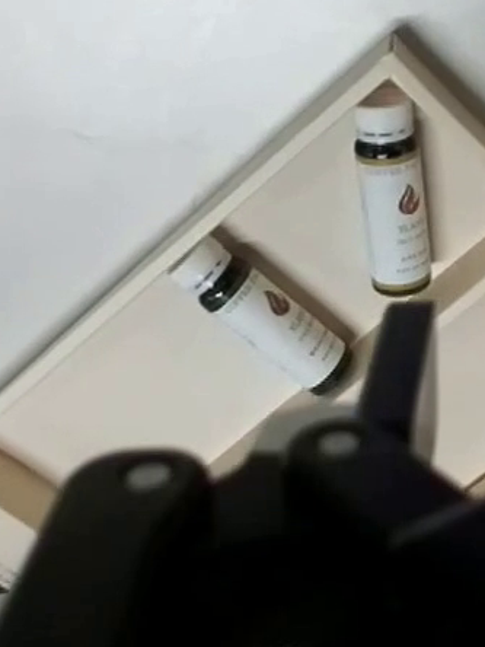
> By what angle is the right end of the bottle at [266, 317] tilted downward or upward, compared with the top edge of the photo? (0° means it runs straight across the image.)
Downward by 40 deg
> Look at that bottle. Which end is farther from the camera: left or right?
The right end
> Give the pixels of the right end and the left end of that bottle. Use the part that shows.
[343, 381] and [187, 252]
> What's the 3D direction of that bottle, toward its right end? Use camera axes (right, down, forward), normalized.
(0.75, 0.63, 0.19)
